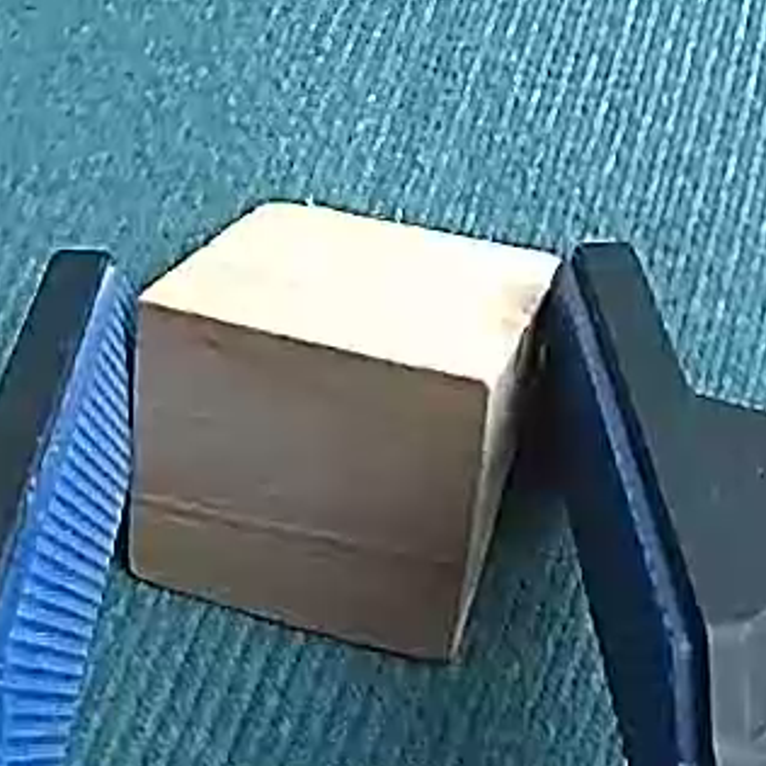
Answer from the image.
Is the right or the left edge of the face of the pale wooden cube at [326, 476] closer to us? right
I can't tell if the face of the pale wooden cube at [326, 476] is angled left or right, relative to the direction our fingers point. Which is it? left
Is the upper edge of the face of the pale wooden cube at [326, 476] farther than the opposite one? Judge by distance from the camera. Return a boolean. false
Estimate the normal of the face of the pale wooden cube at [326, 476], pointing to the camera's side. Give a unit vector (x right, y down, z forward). x=-0.27, y=0.45, z=-0.85
